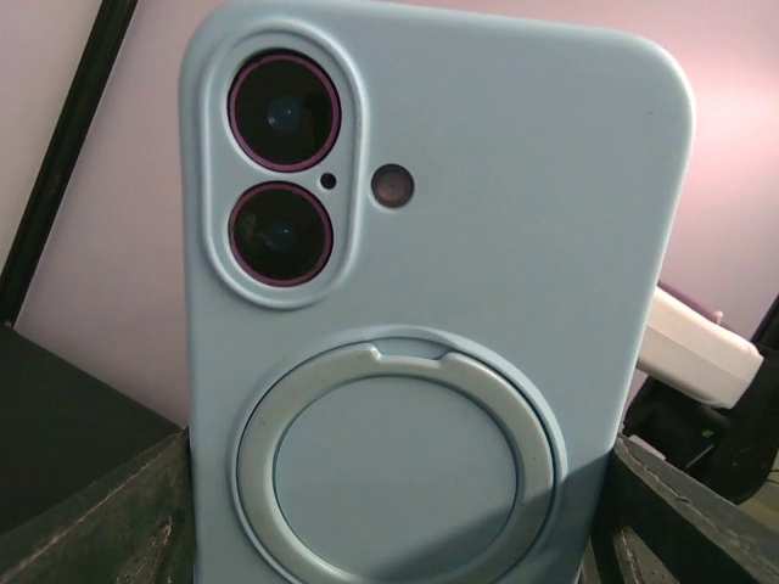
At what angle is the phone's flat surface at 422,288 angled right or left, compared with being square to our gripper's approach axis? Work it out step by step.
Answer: Normal (right, down, forward): (-0.01, 0.22, -0.97)
Fingers: (0.02, -0.42, 0.91)
Result: Right by 1°
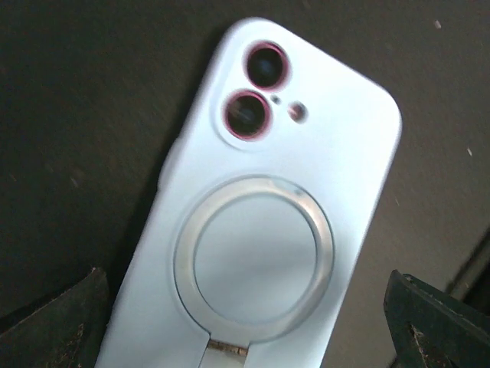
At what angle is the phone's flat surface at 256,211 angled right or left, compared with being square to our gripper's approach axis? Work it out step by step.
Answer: Normal (right, down, forward): (0.24, 0.01, -0.97)
Fingers: (0.02, -0.42, 0.91)
Result: Right by 16°
